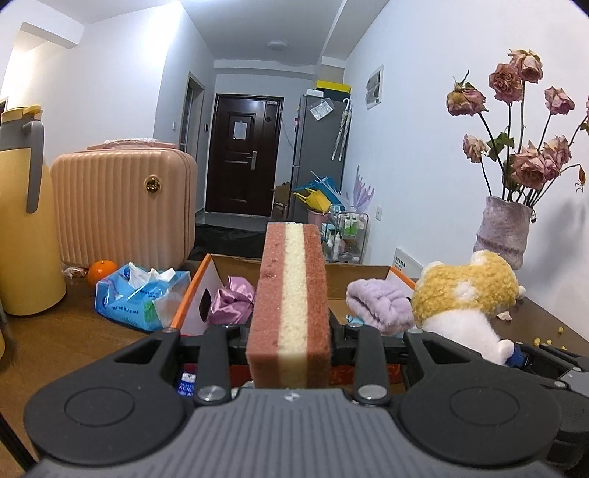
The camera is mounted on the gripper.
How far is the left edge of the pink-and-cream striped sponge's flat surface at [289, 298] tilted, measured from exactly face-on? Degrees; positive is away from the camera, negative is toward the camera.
3
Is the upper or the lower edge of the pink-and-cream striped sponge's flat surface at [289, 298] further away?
upper
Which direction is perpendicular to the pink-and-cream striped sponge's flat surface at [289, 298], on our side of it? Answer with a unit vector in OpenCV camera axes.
[-0.03, -0.85, -0.52]
